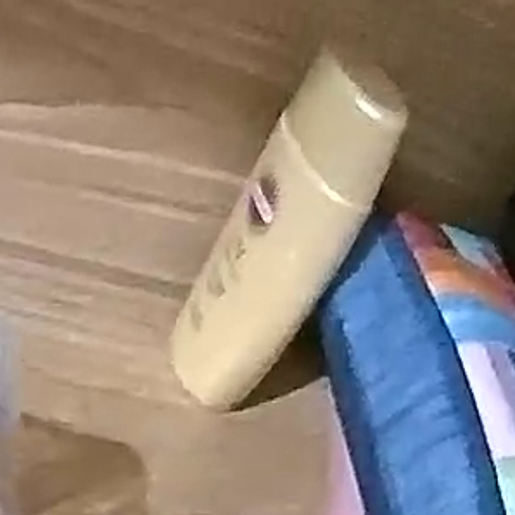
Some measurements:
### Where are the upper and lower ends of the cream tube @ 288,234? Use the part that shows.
370,65 and 194,397

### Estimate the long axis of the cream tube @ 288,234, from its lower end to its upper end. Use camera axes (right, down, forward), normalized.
[0.44, -0.76, -0.48]

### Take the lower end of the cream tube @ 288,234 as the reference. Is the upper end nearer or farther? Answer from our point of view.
Nearer

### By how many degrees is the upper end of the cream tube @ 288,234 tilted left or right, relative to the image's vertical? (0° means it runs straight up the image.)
28° right

